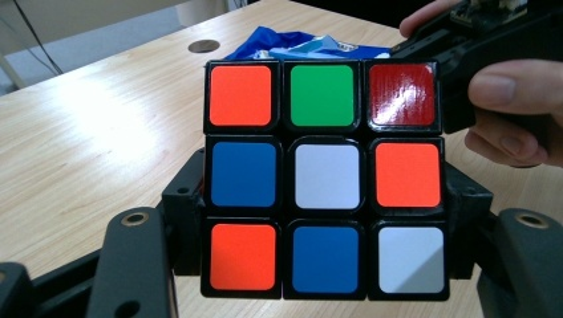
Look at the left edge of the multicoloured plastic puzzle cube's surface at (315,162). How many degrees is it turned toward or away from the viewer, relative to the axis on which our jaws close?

away by 4 degrees

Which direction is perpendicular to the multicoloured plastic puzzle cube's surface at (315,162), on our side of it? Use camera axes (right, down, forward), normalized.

x=-0.07, y=0.00, z=-1.00

